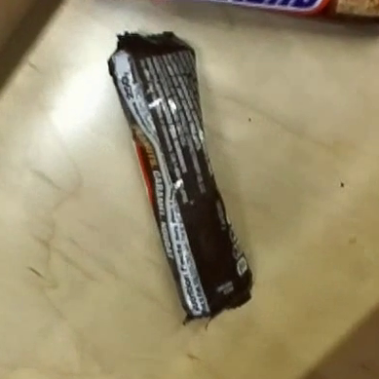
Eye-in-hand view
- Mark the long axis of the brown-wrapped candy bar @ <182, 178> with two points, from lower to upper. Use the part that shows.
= <218, 315> and <143, 28>
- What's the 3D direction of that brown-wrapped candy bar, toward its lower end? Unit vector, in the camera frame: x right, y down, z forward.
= x=0.25, y=0.95, z=0.18
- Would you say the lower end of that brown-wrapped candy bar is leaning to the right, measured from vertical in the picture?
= yes
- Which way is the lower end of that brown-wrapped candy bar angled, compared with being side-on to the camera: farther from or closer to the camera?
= farther
